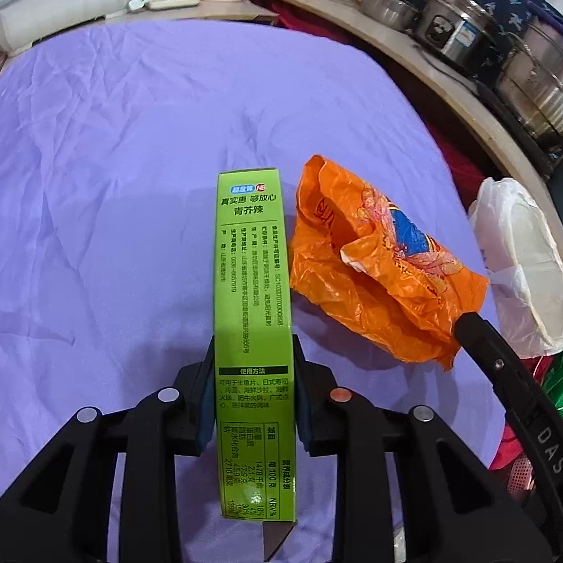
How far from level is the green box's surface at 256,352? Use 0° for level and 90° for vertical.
20°

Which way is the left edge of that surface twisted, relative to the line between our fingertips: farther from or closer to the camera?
Farther from the camera

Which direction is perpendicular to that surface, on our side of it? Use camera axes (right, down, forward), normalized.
(-0.05, -0.27, -0.96)

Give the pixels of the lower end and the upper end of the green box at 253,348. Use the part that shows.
258,522 and 249,169

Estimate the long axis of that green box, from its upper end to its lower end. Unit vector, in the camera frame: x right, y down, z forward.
(0.05, 0.96, -0.27)

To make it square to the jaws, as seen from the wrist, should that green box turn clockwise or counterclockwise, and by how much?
Turn it 2° clockwise

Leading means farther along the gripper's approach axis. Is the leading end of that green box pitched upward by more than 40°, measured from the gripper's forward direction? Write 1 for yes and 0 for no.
1

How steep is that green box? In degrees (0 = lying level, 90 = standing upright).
4°

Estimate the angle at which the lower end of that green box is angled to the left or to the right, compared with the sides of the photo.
2° to the right

